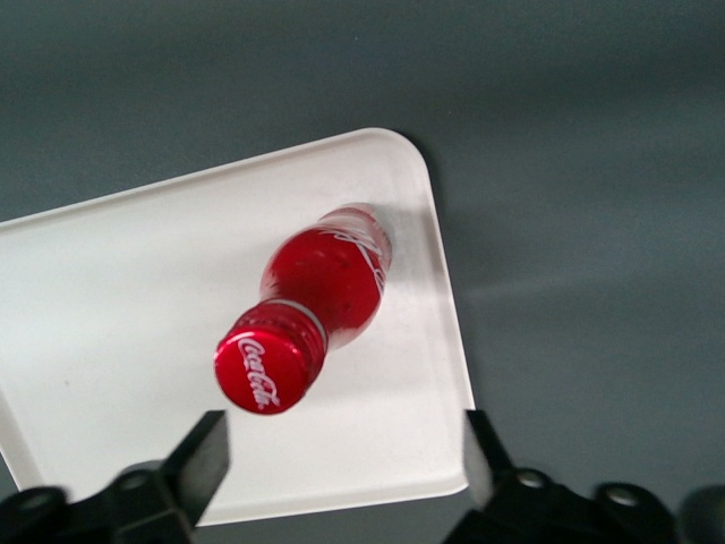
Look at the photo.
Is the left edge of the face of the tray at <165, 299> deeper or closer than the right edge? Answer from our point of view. Deeper.
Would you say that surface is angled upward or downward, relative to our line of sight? Down.
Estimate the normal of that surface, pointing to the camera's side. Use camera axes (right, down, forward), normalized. (-0.09, 0.24, -0.97)
